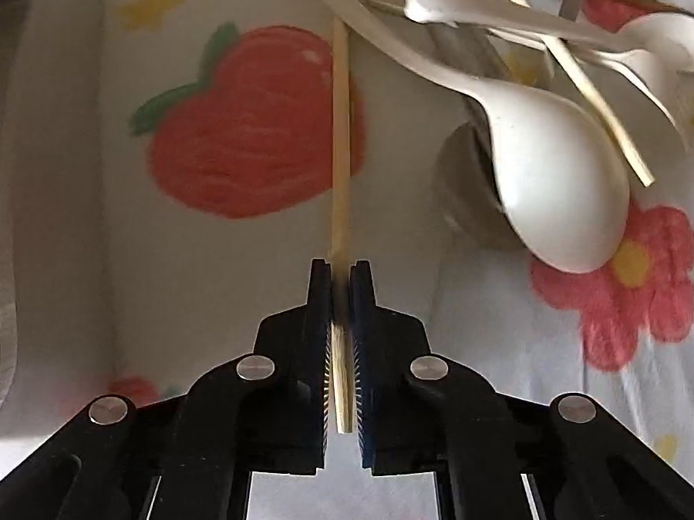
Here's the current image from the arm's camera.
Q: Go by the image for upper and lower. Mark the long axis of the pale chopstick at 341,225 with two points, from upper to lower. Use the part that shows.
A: 340,17 and 342,433
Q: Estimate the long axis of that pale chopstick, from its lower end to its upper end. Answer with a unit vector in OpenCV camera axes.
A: x=-0.01, y=-0.94, z=0.33
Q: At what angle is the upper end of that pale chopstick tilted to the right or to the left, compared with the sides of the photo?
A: 0 degrees
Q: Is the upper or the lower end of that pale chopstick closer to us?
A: lower
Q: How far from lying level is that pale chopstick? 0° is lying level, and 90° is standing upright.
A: 6 degrees
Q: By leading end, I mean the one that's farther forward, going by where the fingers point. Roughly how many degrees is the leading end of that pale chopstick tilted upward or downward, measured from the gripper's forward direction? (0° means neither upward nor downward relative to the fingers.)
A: 43 degrees up
